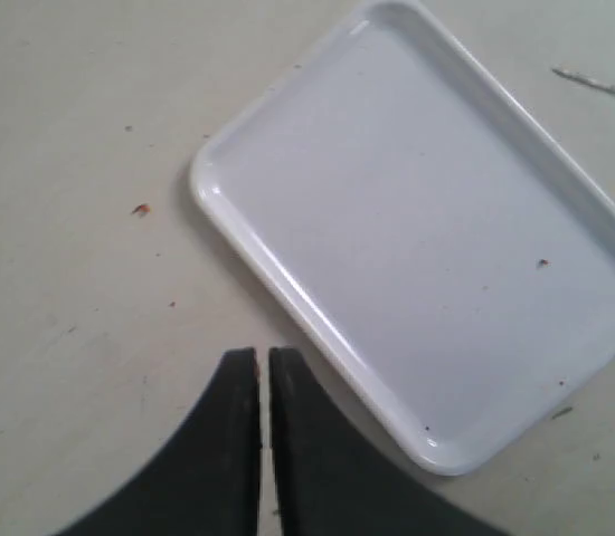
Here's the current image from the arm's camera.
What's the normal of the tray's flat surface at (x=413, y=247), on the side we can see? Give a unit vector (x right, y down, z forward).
[0.01, -0.01, -1.00]
